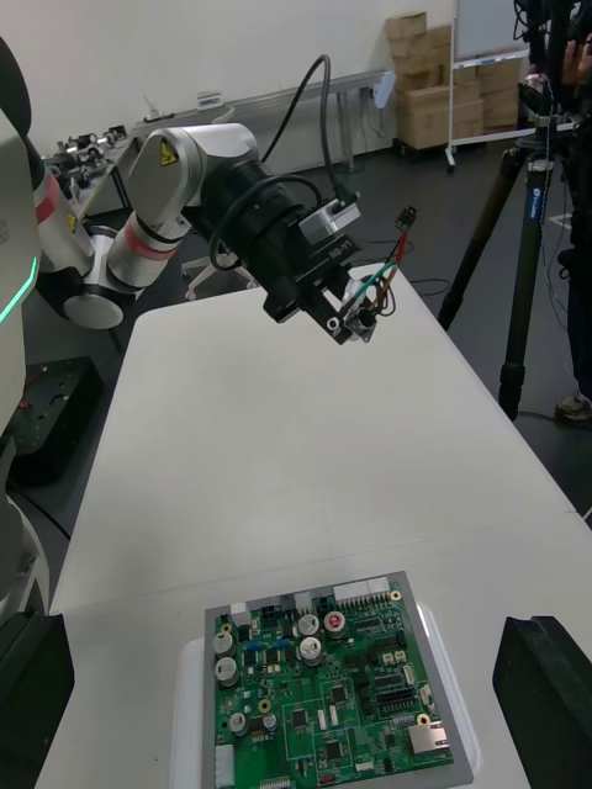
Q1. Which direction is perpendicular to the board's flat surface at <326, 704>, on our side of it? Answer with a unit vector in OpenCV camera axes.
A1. (-0.16, -0.75, -0.64)

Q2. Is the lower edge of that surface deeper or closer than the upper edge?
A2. closer

